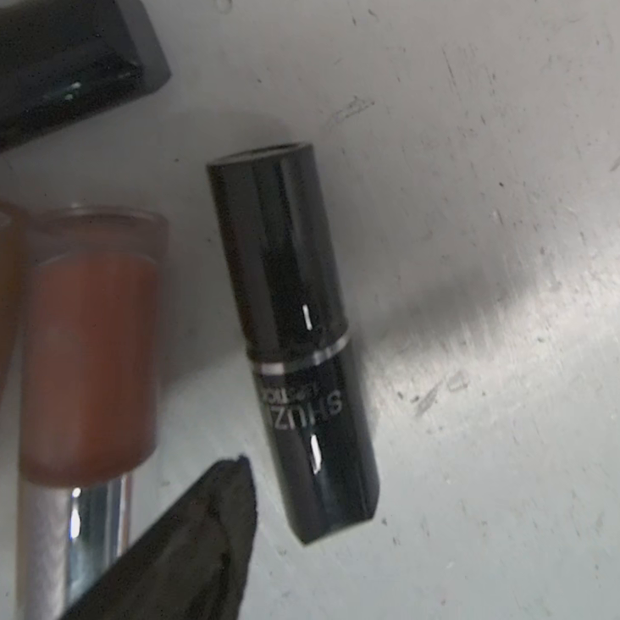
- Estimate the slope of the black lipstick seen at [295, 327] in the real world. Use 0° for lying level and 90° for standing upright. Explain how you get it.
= Ends: upper [255, 149]; lower [341, 531]
Axis, lower to upper (right, down, forward): x=-0.23, y=-0.90, z=-0.37
Up: x=-0.04, y=0.38, z=-0.92
Result: 1 deg
